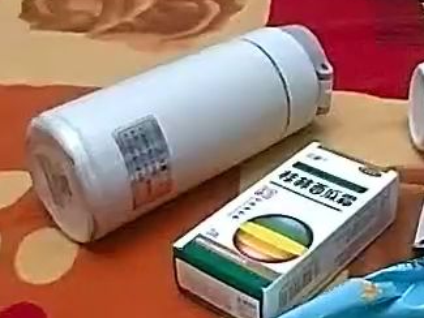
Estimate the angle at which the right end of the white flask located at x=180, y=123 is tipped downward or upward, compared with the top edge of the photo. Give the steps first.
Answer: Ends: right x=326, y=56; left x=36, y=192
Result: up by 25°
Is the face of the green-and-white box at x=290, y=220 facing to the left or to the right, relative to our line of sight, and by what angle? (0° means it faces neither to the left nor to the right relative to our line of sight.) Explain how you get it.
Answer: Normal (right, down, forward): x=-0.06, y=-0.84, z=-0.54
Result: left by 1°
